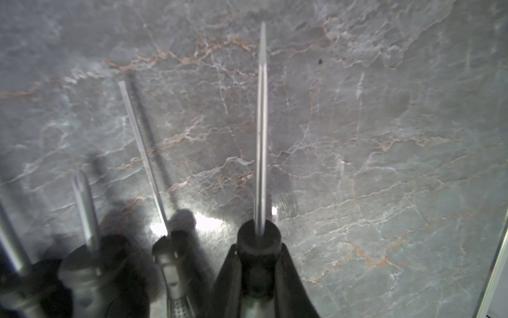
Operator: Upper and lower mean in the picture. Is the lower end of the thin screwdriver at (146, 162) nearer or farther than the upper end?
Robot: Farther.
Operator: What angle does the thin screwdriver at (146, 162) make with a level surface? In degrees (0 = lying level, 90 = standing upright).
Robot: 1 degree.
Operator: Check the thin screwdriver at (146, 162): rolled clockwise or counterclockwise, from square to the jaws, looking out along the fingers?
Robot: Counterclockwise.
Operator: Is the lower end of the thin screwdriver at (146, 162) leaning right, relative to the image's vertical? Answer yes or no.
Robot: Yes.
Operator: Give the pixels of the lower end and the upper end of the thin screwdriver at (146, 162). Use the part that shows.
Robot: (169, 237) and (121, 81)
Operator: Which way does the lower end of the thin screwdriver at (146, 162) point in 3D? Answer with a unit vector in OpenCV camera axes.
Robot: [0.14, 0.94, 0.30]
